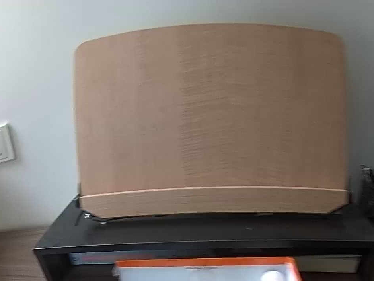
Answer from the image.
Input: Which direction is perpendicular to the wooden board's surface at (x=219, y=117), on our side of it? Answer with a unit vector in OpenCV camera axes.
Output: [-0.11, -0.03, -0.99]
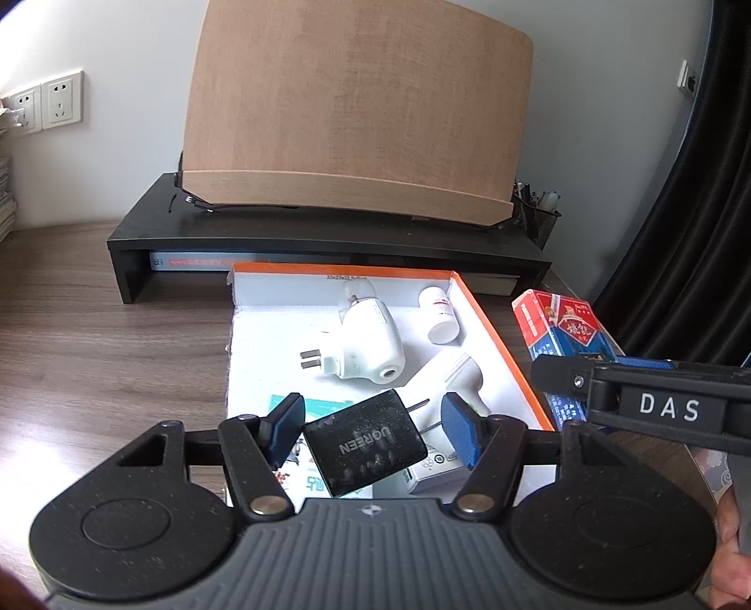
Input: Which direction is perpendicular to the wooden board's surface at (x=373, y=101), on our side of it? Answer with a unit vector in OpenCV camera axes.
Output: [0.25, 0.41, -0.88]
